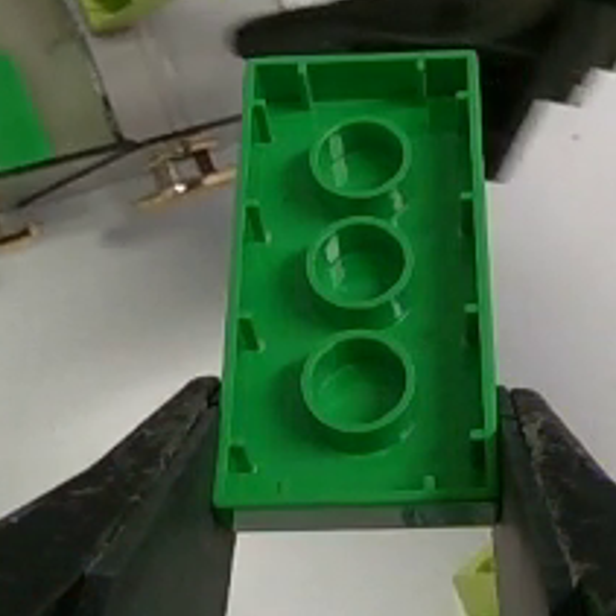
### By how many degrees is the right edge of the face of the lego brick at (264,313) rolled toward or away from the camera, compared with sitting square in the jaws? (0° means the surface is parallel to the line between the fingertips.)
0 deg.

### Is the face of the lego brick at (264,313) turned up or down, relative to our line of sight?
Up.

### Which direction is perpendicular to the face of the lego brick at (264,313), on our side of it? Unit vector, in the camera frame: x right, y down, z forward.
(-0.09, -0.50, -0.86)

